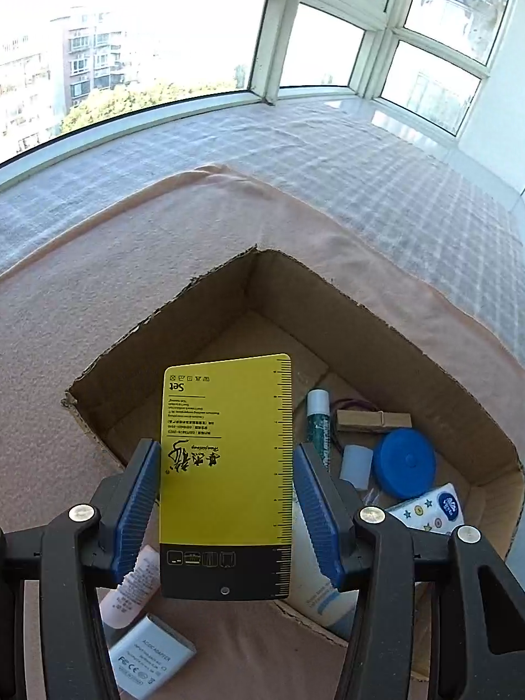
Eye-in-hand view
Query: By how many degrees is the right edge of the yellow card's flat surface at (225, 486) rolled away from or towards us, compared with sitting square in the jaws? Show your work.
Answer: Normal (right, down, forward): (0.00, -0.37, -0.93)
Line between the fingertips: (0.99, 0.01, 0.12)
Result: 6° towards.
